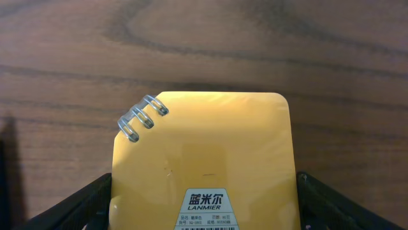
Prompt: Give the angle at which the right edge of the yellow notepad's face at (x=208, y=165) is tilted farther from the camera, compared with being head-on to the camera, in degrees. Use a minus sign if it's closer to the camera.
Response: 2

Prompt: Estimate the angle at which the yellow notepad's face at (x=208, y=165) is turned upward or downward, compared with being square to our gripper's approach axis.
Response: Upward by 40 degrees.

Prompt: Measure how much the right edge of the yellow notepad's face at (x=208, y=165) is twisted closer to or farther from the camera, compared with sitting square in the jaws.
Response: 0 degrees.

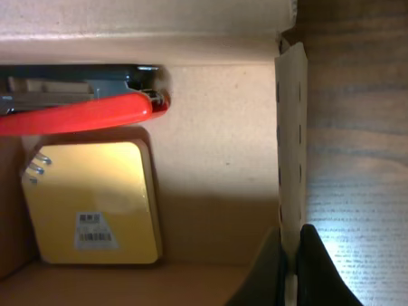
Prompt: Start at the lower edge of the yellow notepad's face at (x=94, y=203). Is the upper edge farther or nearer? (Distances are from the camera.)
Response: Nearer.

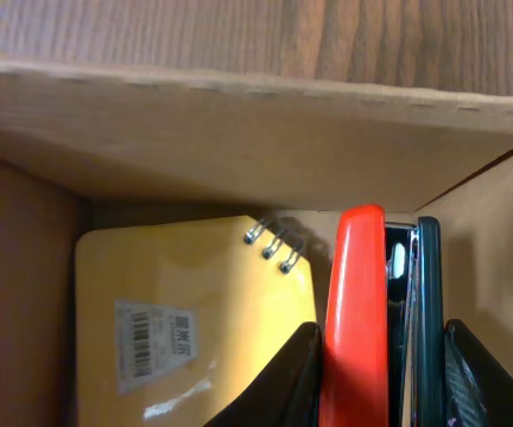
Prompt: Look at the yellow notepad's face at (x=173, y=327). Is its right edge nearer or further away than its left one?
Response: Nearer.

